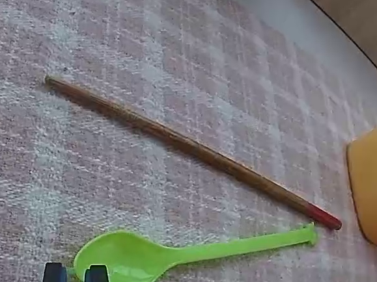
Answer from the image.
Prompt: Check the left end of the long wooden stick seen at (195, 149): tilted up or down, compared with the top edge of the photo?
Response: Up.

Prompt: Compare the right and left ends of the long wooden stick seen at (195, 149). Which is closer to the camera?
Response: The left end.

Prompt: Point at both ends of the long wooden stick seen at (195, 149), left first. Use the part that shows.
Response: (44, 79) and (340, 227)

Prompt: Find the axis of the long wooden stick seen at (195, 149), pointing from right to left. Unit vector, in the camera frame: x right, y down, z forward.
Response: x=-0.75, y=-0.37, z=-0.55

